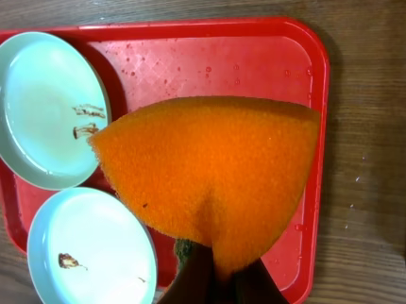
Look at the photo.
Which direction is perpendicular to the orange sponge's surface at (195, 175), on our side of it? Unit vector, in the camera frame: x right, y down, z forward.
x=-0.25, y=0.07, z=-0.97

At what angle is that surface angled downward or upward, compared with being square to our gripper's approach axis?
24° up.

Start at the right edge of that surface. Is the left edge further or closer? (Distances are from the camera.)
Further.

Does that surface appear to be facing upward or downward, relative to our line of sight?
Down.

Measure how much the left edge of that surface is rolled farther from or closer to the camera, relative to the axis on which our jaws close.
10° farther.

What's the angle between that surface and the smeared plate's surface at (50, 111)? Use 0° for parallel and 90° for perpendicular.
12°.

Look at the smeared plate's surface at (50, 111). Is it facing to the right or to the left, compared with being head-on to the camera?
Left.

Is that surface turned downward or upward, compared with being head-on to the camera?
Down.

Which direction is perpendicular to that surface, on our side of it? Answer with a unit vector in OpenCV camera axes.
x=-0.34, y=0.25, z=-0.90

